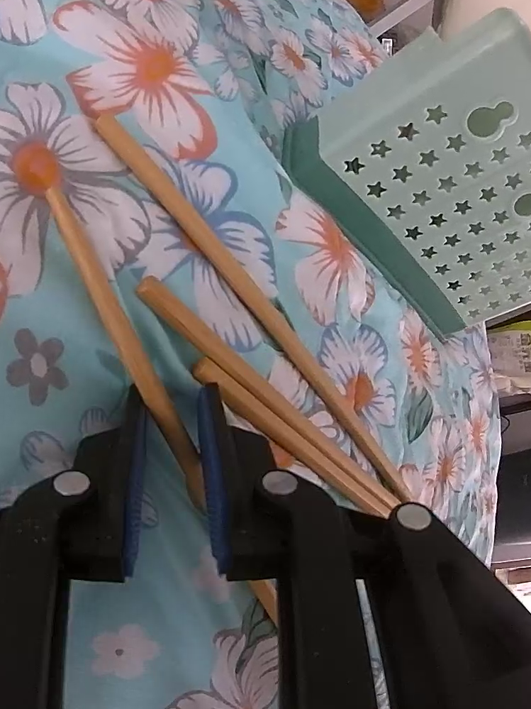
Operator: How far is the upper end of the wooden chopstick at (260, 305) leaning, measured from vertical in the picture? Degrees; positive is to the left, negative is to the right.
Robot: 39
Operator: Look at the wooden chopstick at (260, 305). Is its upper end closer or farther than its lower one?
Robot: Closer.
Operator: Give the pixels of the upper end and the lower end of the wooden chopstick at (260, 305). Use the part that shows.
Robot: (98, 117) and (408, 501)
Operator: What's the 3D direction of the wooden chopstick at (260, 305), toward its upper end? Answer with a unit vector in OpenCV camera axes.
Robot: [-0.58, -0.69, -0.44]
